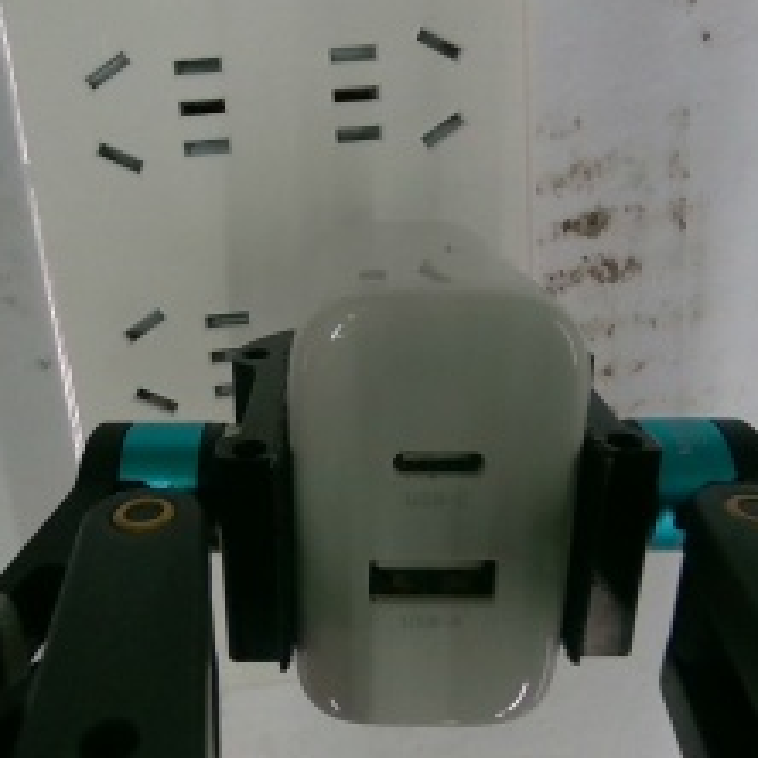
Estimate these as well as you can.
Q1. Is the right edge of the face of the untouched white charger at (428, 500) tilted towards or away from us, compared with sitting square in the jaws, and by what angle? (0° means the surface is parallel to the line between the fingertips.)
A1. away by 1°

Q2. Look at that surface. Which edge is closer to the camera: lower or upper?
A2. upper

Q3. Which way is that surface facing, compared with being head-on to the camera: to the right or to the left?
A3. right

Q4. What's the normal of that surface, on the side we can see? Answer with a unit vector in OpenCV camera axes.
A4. [0.09, 0.31, -0.95]

